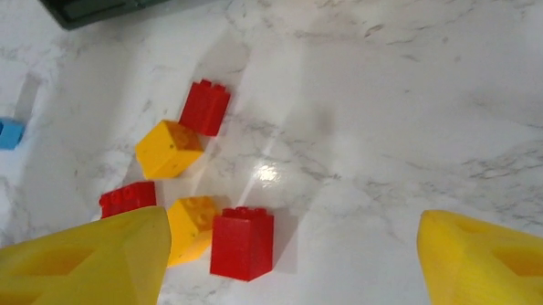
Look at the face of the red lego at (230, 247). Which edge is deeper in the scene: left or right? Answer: left
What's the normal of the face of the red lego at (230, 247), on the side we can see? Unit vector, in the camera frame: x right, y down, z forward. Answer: (-0.46, -0.03, -0.89)
